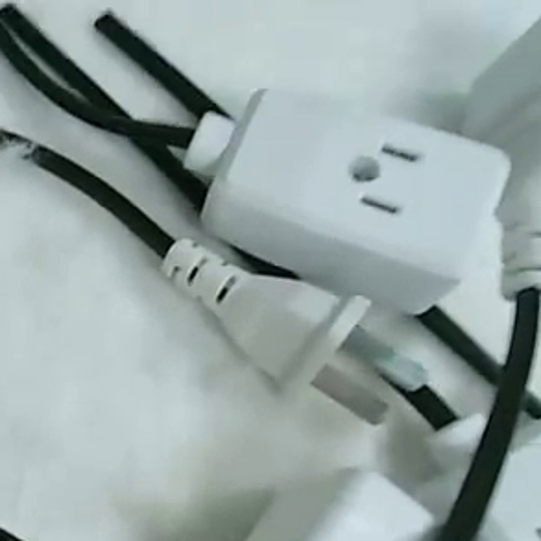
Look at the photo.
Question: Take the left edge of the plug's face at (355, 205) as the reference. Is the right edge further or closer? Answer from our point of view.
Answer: further

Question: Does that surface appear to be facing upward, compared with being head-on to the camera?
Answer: yep

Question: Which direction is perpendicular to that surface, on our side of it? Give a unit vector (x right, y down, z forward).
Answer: (0.19, -0.43, -0.88)

